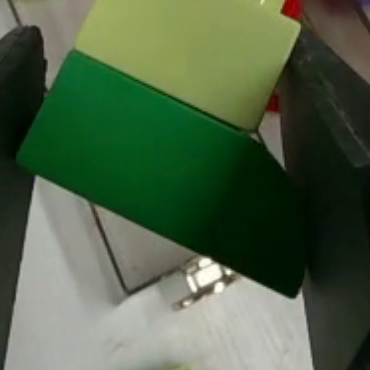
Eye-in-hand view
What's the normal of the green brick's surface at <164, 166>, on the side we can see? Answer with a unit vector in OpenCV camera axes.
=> x=0.04, y=0.11, z=-0.99
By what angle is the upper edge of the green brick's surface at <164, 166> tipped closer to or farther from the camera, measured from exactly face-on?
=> 5° closer
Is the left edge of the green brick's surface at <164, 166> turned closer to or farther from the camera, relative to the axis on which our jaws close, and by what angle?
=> 3° closer
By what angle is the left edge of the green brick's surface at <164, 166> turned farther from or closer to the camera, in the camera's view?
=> 1° closer
